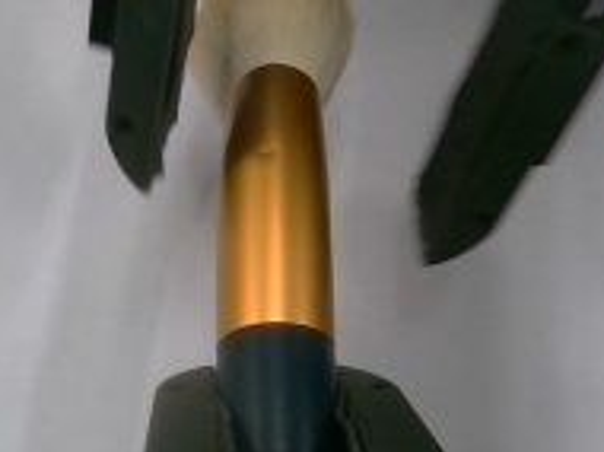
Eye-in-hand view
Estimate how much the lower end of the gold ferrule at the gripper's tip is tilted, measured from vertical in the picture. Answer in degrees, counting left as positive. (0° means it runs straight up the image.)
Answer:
0
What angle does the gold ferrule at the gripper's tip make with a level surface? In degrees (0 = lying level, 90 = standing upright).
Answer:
2 degrees
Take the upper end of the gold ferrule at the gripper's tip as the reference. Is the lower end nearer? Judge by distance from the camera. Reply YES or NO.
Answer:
YES
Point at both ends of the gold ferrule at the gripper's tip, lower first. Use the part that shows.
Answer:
(276,336) and (278,65)
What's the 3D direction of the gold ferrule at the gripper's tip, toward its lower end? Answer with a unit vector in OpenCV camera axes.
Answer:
x=0.02, y=0.86, z=-0.51
